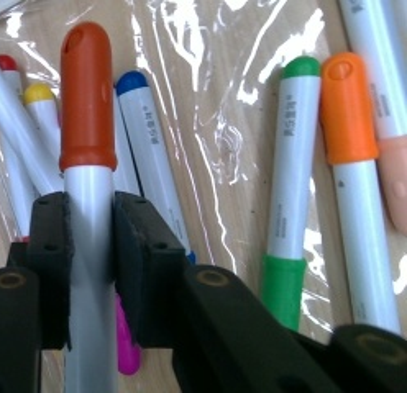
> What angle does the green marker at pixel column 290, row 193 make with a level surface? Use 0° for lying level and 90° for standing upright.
1°
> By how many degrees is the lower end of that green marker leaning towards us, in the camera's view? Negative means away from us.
-2
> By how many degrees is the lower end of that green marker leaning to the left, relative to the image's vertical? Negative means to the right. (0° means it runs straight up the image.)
5
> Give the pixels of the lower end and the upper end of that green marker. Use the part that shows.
column 278, row 326 and column 302, row 56
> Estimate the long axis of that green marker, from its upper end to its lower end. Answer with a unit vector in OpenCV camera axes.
x=-0.07, y=1.00, z=0.06
